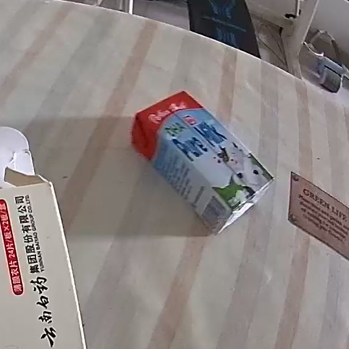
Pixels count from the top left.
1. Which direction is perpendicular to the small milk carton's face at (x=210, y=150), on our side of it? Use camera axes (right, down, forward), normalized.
[0.23, -0.59, -0.78]
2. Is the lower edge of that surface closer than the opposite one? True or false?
true
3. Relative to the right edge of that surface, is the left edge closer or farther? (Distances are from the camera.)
closer
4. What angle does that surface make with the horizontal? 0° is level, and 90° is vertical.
1 deg
